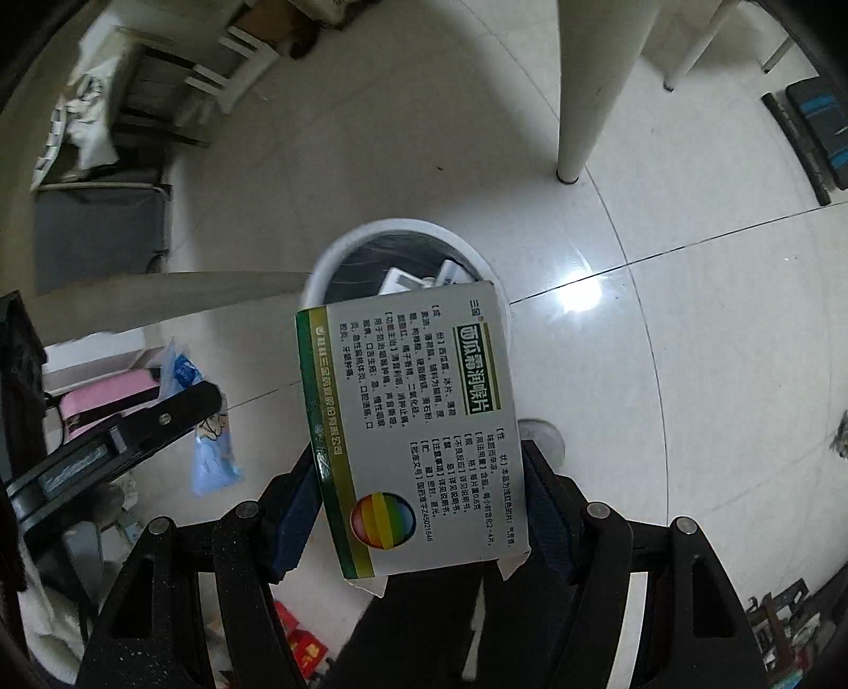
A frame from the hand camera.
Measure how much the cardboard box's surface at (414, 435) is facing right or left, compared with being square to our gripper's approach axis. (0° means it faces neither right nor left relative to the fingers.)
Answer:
0 degrees
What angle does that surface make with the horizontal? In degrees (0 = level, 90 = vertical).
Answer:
22 degrees
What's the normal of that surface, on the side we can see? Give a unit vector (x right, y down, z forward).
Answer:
[0.01, -0.06, -1.00]
